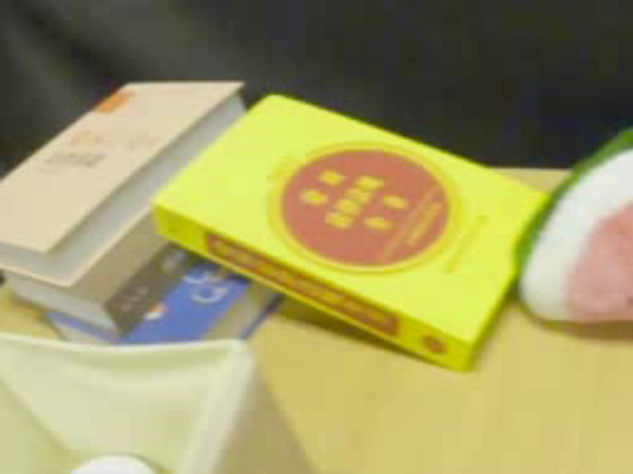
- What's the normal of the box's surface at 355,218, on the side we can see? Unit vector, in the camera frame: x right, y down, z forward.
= (-0.05, -0.68, -0.73)
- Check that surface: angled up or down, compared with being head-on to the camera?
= Up
